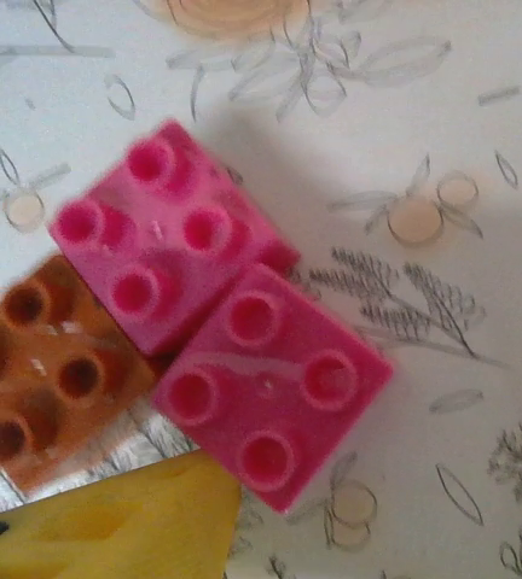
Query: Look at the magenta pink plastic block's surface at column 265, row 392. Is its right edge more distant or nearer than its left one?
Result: nearer
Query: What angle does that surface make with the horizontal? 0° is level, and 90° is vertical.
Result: 3°
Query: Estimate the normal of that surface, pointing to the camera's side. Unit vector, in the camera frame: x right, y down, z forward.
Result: x=-0.29, y=-0.12, z=-0.95
